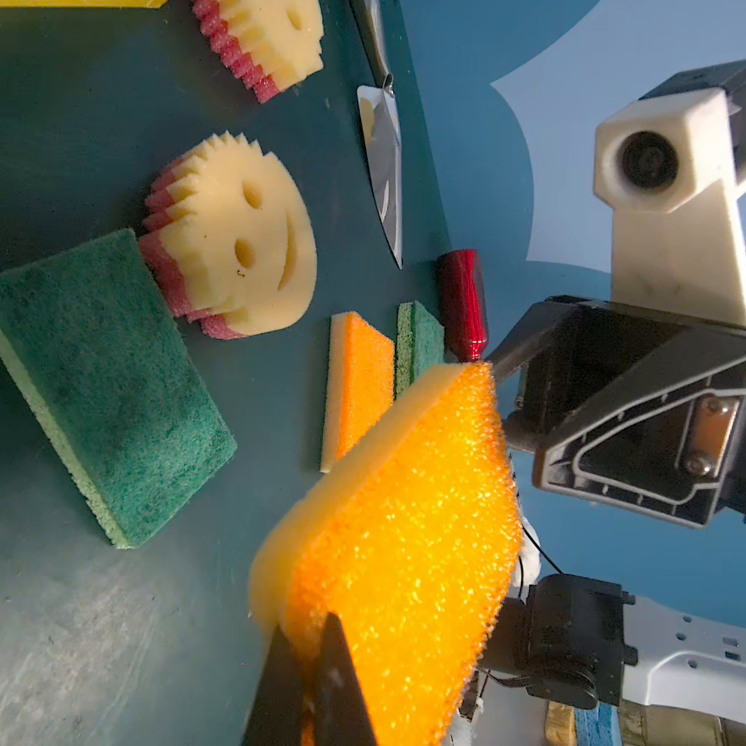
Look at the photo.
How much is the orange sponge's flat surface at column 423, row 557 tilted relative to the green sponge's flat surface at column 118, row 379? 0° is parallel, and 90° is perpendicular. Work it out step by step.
Normal (right, down, forward): x=0.80, y=-0.11, z=-0.59
Other normal: x=0.86, y=-0.11, z=-0.50
Result: 6°
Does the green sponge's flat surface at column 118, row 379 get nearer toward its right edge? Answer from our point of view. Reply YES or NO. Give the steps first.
Normal (right, down, forward): x=0.86, y=-0.11, z=-0.50
Result: NO
